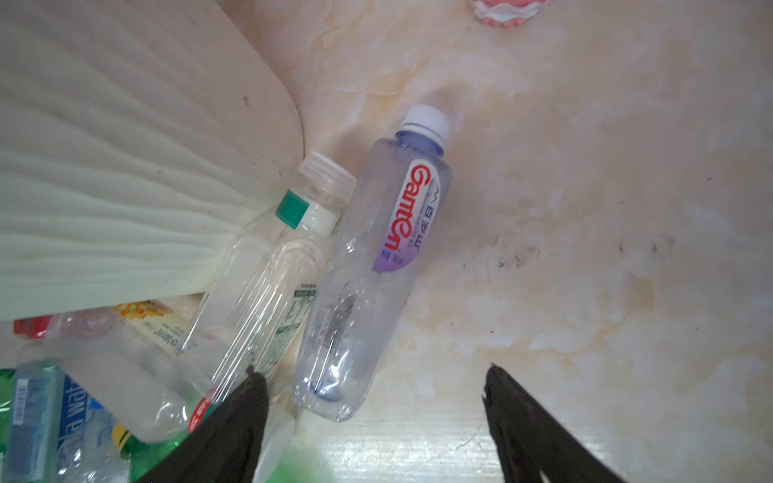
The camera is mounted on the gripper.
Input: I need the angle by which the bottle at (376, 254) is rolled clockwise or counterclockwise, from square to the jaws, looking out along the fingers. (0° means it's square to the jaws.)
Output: 24° CW.
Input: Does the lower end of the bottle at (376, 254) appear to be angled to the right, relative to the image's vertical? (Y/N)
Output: N
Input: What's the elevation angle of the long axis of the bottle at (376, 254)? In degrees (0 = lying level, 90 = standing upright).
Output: 3°.
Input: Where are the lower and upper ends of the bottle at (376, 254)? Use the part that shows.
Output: (315, 412) and (433, 107)
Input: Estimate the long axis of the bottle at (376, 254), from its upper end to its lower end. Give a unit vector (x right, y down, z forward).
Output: [-0.38, 0.92, 0.05]
